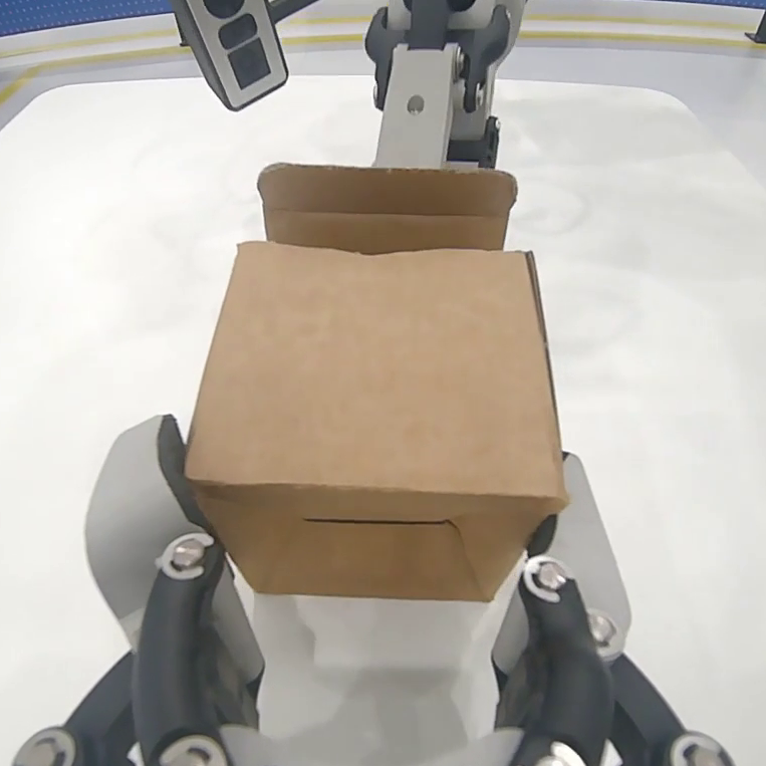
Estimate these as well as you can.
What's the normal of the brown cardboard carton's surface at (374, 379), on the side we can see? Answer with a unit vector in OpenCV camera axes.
(0.01, -0.64, -0.77)
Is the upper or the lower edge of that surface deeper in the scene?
The upper edge
